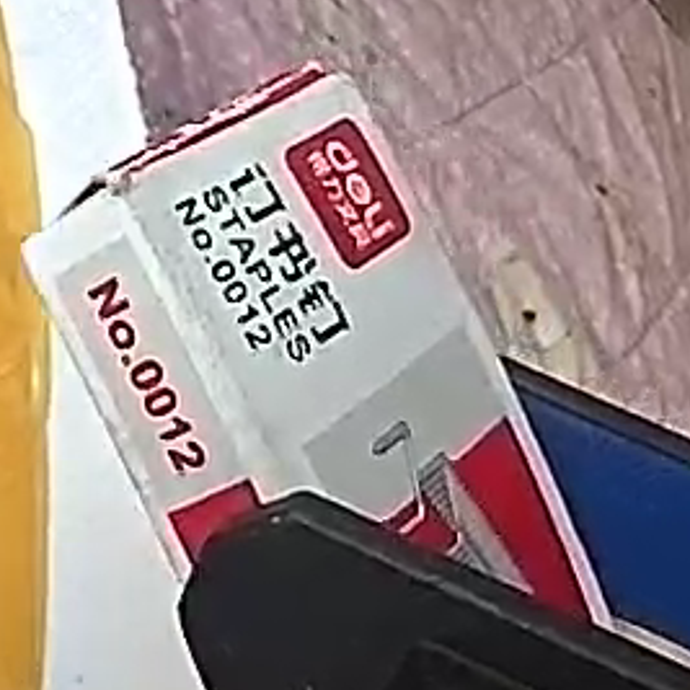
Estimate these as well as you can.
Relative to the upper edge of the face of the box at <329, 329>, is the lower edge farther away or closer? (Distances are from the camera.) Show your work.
Normal (right, down, forward): (0.69, -0.33, -0.65)
Result: Closer.

